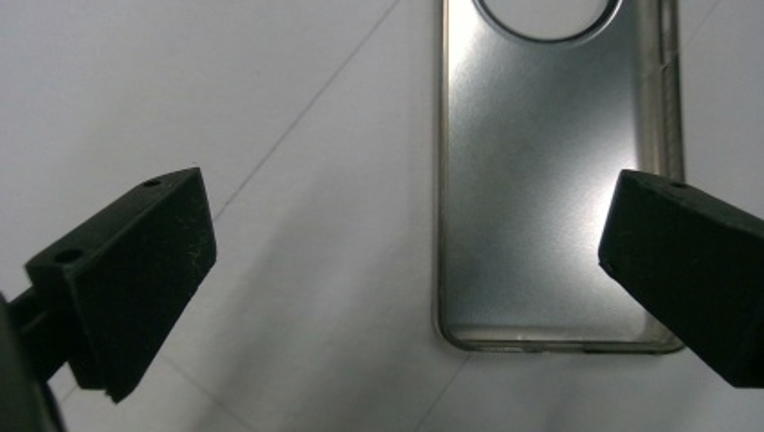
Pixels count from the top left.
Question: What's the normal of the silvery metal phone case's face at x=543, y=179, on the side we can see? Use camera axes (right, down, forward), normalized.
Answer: [0.02, -0.11, -0.99]

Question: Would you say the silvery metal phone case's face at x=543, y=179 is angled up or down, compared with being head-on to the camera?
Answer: up

